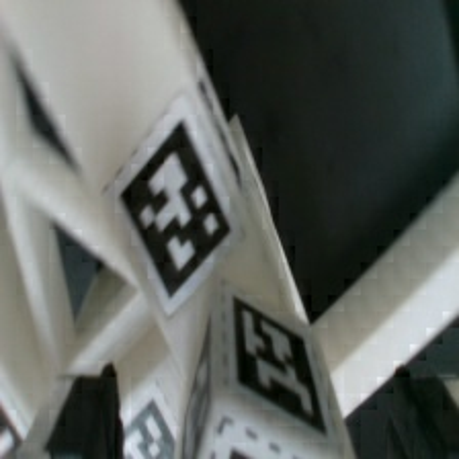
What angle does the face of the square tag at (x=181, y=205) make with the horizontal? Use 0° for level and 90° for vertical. 4 degrees
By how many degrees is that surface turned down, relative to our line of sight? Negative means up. 17
